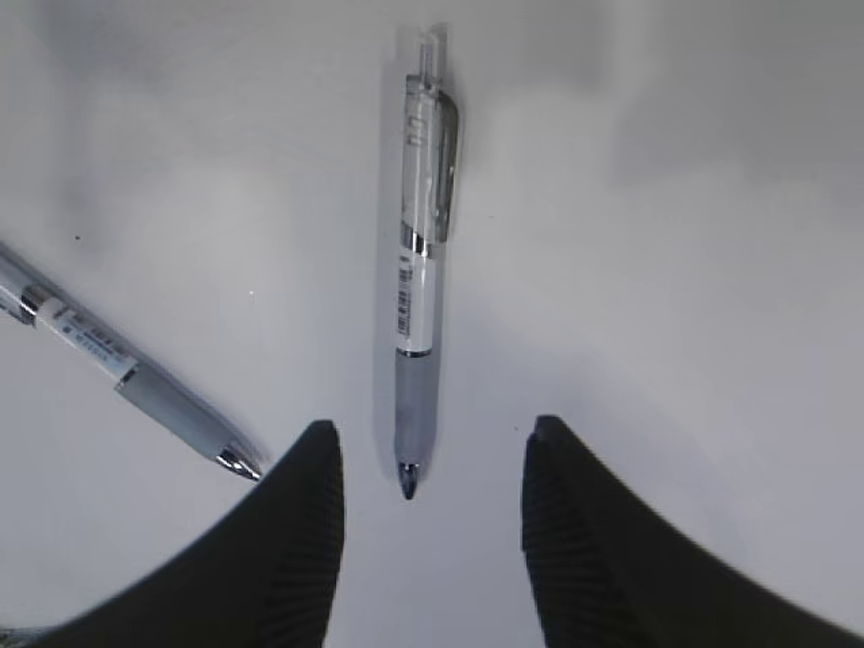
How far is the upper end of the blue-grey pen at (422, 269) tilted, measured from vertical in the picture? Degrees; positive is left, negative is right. -3
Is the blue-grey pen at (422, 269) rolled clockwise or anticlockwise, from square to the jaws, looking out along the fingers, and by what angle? clockwise by 3 deg
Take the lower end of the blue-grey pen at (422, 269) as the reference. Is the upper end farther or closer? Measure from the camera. closer
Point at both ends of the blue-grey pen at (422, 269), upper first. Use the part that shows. (433, 31) and (411, 498)
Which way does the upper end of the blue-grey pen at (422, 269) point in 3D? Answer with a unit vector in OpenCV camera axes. (0.05, -0.95, -0.32)
